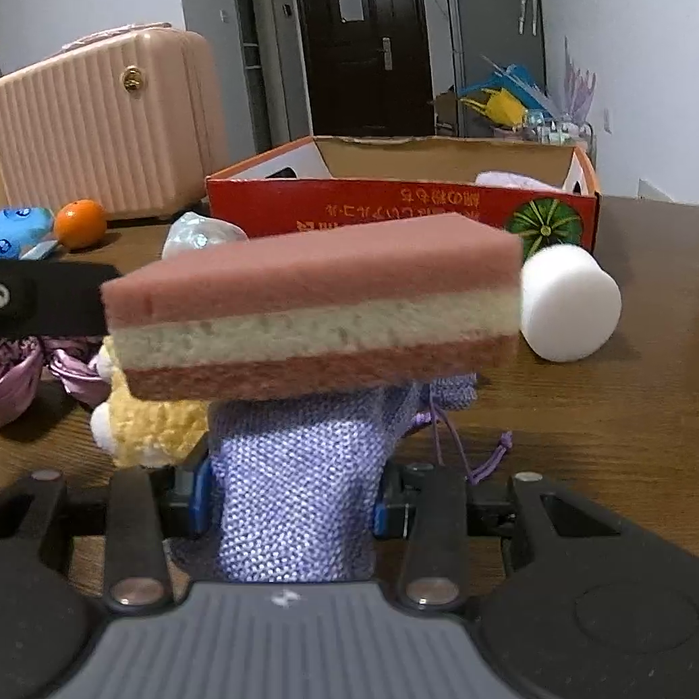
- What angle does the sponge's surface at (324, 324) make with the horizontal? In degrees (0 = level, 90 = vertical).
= 79 degrees
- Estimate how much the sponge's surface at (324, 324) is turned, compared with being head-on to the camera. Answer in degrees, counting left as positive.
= -3
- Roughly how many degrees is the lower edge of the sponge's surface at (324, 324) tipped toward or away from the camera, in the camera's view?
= 18 degrees away from the camera
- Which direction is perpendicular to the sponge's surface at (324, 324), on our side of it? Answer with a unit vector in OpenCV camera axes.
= (0.09, 0.36, -0.93)
